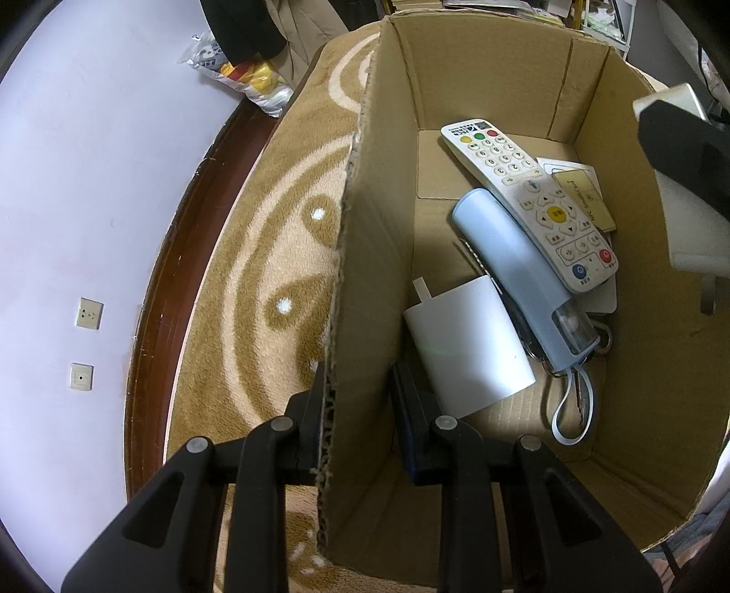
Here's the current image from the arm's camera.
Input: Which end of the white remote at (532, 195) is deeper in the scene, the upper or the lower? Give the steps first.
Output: Ends: upper (449, 118); lower (600, 285)
Axis, lower to upper (right, down, forward): (-0.36, -0.82, 0.44)
Result: The upper end
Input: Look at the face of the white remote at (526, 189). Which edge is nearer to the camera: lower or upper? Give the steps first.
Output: Normal (right, down, forward): (-0.32, -0.33, -0.89)
Result: The lower edge
